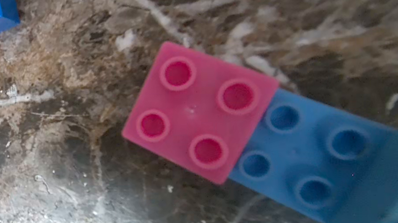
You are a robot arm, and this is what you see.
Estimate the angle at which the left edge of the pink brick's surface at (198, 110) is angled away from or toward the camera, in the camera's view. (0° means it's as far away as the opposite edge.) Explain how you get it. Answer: Normal (right, down, forward): [0.05, 0.06, -1.00]
Result: 3° toward.
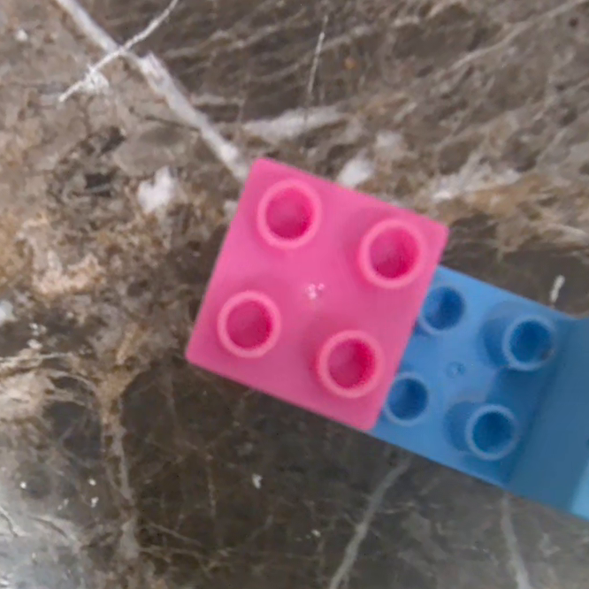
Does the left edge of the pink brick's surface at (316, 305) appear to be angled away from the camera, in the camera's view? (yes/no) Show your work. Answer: Normal (right, down, forward): [0.18, -0.16, -0.97]
Result: No.
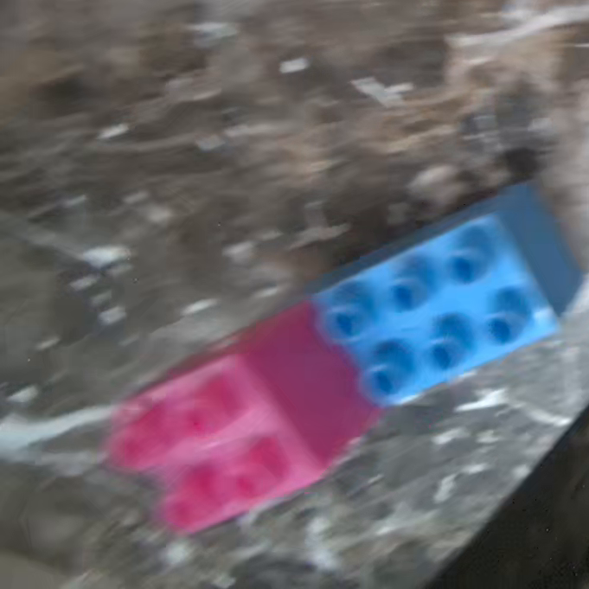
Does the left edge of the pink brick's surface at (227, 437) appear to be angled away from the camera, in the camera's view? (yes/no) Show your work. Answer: Normal (right, down, forward): [-0.62, 0.44, -0.65]
Result: Yes.
